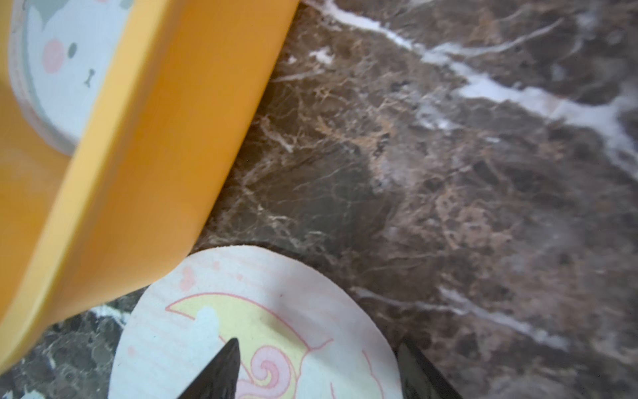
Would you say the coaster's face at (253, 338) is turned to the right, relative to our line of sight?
Nope
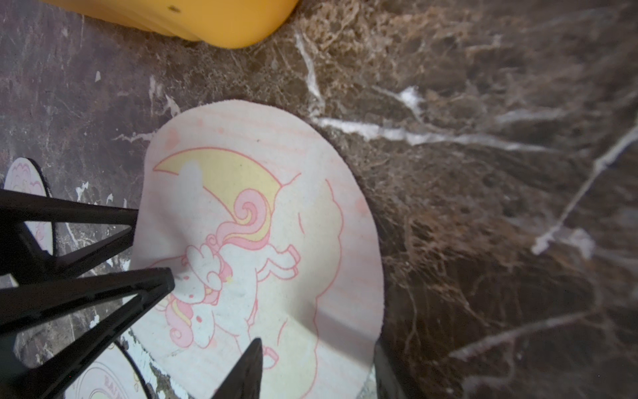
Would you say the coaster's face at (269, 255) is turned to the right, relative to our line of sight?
Nope
